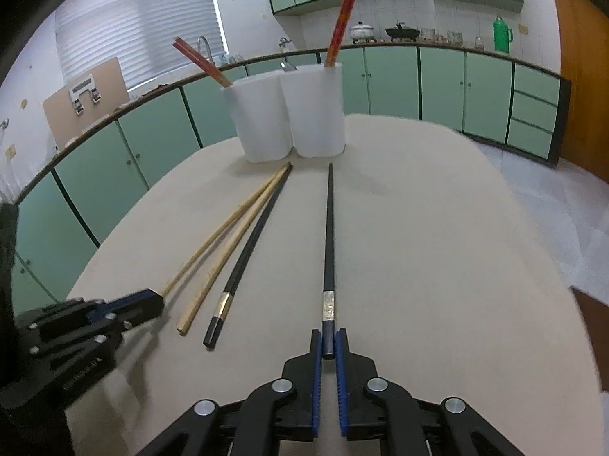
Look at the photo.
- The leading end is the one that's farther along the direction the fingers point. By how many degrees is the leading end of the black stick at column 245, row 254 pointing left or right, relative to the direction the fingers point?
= 8° right
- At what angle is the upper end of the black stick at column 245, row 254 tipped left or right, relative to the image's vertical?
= 25° right
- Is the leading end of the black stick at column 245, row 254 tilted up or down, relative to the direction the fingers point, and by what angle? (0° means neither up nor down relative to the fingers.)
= 34° up
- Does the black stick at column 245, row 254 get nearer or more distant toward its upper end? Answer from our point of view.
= More distant
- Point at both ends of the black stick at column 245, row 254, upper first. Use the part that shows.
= column 292, row 164 and column 207, row 348
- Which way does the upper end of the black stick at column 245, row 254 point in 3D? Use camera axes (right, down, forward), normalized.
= [0.19, -0.63, 0.75]
